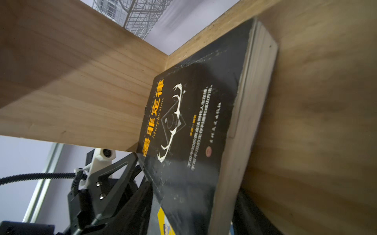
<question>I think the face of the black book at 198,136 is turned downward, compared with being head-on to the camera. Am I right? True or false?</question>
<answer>false</answer>
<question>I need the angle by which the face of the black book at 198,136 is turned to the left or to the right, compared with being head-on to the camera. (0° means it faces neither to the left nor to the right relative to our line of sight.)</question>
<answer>left by 53°</answer>
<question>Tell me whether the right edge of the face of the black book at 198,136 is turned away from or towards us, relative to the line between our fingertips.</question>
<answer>towards</answer>
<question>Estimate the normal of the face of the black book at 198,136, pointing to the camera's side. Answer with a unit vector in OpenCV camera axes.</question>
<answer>(-0.83, -0.23, -0.51)</answer>
